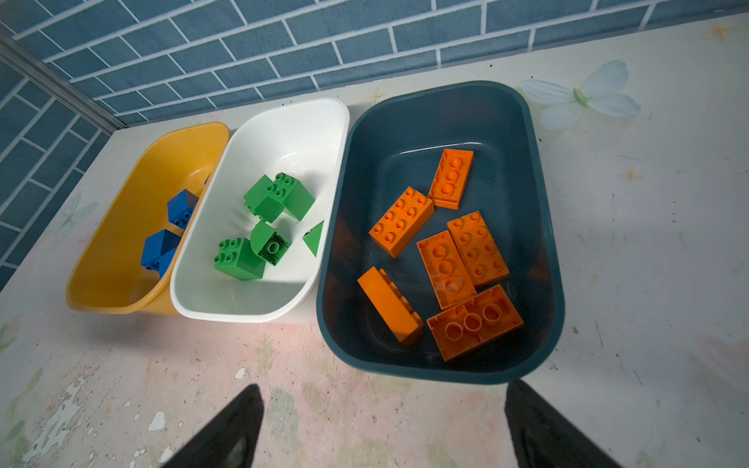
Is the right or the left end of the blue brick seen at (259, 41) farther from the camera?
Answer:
The left end.
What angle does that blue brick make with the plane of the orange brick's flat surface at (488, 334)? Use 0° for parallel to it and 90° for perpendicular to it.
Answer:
5°.
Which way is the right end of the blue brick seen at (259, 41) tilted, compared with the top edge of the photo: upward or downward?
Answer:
Up.
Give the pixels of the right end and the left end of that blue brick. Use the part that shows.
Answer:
(289, 33) and (227, 49)
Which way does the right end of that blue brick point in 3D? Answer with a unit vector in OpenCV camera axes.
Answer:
(0.94, 0.02, -0.34)
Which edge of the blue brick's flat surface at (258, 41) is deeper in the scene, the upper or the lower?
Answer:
The lower edge.
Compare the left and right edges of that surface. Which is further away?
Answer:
The left edge.
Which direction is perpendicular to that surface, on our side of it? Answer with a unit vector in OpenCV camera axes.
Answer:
(-0.17, 0.89, -0.42)
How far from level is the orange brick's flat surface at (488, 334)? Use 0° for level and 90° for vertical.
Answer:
5°.
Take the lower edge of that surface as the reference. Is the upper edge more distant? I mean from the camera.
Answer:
Yes.
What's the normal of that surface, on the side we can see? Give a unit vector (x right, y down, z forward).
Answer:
(-0.38, -0.46, -0.81)
